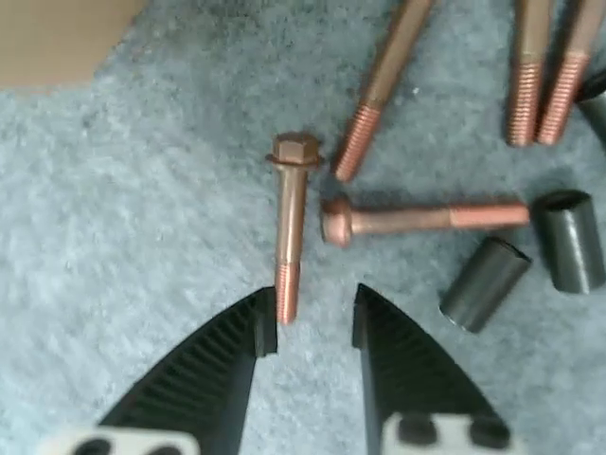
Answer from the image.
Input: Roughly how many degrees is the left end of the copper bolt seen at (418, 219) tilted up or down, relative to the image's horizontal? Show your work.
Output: Ends: left (322, 224); right (528, 213)
Result: Down by 3 deg
